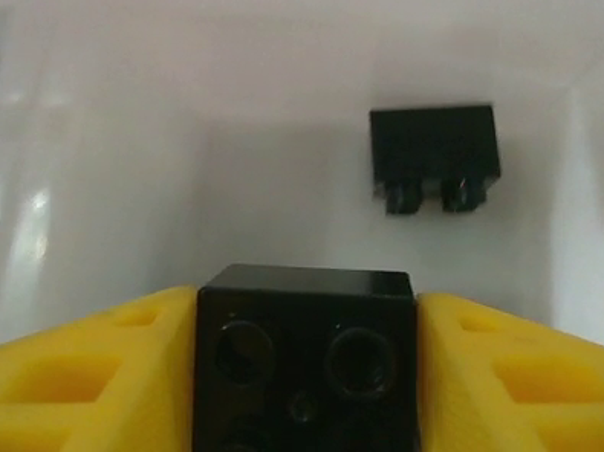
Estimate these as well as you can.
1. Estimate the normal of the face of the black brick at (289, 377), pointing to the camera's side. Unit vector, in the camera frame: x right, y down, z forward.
(-0.08, 0.06, -0.99)
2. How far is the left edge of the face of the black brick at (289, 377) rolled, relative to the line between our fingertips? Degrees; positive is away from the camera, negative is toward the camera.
4
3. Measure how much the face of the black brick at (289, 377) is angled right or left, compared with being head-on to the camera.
Left by 6°
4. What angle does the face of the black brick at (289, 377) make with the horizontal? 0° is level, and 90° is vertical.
10°
